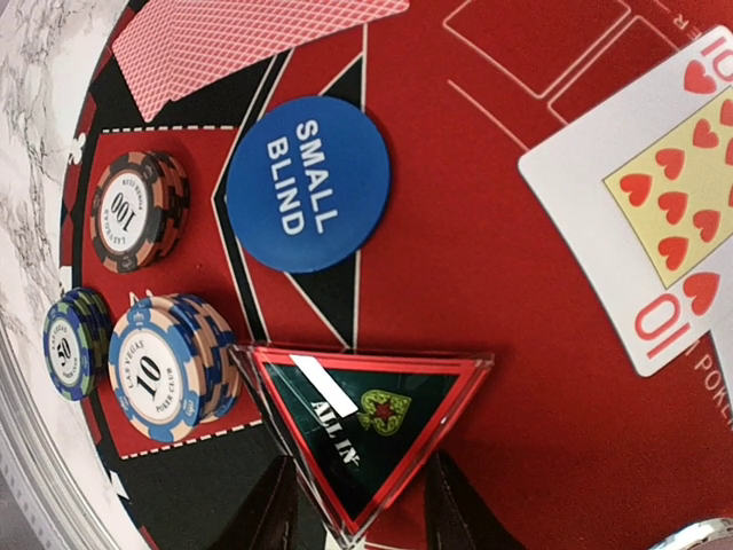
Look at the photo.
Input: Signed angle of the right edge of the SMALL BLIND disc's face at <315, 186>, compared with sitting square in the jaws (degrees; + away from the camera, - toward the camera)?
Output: -17
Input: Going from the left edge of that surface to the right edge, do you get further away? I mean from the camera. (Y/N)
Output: N
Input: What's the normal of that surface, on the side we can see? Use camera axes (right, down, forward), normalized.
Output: [-0.27, 0.00, -0.96]
